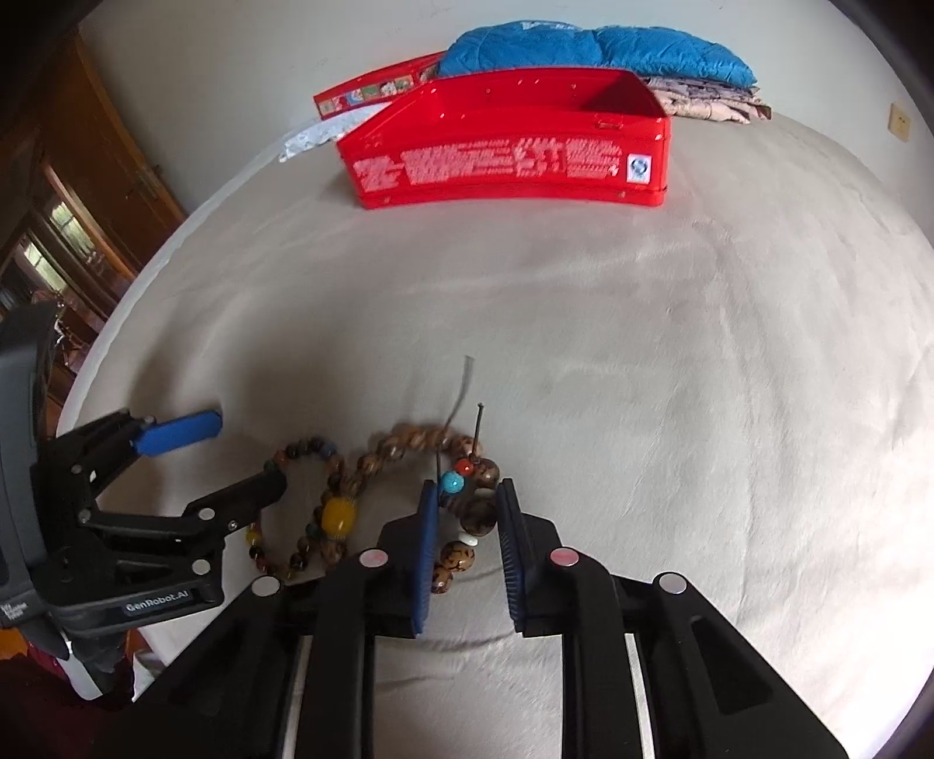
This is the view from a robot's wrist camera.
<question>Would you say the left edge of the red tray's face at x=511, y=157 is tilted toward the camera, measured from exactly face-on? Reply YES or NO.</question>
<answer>NO</answer>
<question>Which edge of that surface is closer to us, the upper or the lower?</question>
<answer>upper</answer>
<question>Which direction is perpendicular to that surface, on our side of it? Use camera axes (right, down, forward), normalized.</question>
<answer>x=-0.27, y=0.83, z=-0.50</answer>
